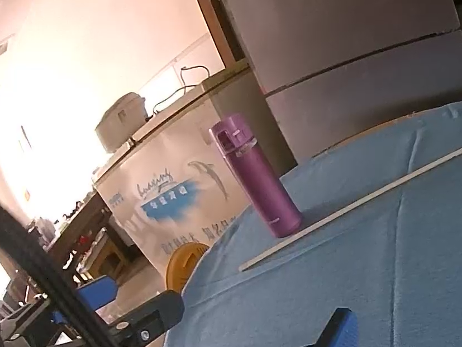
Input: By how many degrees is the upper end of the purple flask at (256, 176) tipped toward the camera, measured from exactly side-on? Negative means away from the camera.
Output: 19
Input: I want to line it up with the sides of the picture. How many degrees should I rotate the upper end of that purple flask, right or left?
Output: turn it right by 30°
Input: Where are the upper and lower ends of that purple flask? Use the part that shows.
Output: (224, 117) and (291, 234)
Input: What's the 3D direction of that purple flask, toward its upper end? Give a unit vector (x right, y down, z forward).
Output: (-0.53, -0.81, -0.27)
